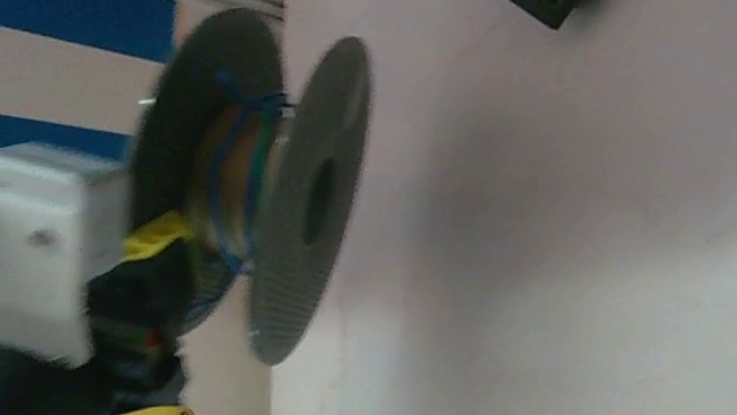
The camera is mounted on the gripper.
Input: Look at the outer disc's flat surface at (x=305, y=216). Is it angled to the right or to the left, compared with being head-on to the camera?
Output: to the right
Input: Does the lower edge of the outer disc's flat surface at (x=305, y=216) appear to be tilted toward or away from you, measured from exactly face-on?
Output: away from me
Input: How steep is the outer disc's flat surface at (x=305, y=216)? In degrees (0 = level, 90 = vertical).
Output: 40 degrees
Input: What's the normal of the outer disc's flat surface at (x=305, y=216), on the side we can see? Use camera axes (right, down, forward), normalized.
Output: x=0.95, y=0.24, z=-0.22
